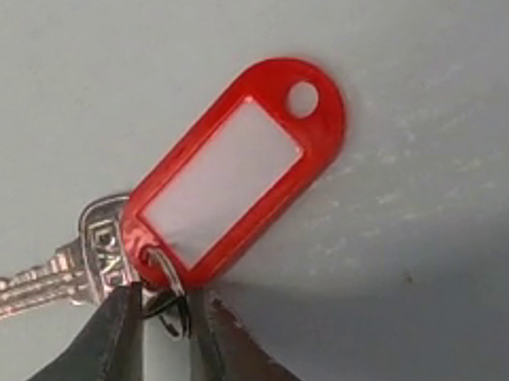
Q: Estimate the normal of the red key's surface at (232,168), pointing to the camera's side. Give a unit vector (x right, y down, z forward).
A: x=-0.35, y=0.00, z=-0.94
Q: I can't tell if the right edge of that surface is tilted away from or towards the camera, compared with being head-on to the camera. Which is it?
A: towards
